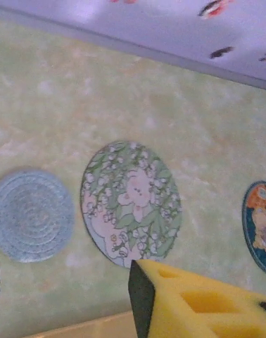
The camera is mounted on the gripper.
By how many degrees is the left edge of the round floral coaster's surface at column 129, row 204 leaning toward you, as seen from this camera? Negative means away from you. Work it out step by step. Normal (right, down, forward): [0.66, -0.19, -0.72]
Result: 41
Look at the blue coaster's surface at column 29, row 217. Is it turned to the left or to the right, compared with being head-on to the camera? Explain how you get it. Normal (right, down, forward): [0.66, -0.19, -0.73]
Result: To the right
